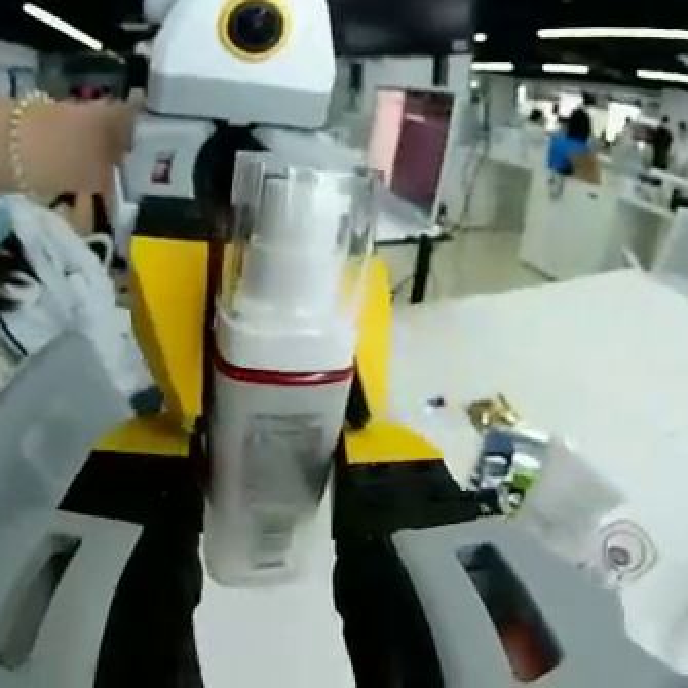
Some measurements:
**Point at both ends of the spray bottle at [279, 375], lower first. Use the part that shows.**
[257, 588] and [297, 157]

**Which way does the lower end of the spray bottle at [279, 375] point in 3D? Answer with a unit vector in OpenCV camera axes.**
[-0.11, 0.93, 0.35]

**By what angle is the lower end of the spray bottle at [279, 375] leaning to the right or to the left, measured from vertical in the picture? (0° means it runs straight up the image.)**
5° left.

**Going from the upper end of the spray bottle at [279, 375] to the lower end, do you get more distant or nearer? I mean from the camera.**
More distant.

